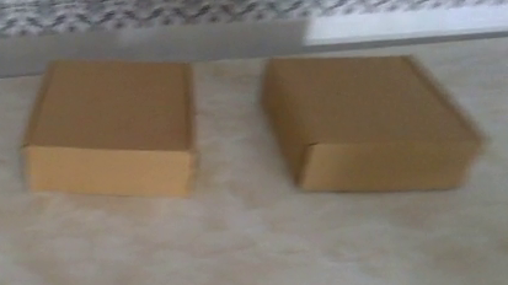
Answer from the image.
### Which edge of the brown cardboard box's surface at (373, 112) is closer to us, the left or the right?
Left

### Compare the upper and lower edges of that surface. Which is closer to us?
Lower

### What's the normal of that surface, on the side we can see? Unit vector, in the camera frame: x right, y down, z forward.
[0.17, -0.79, -0.58]

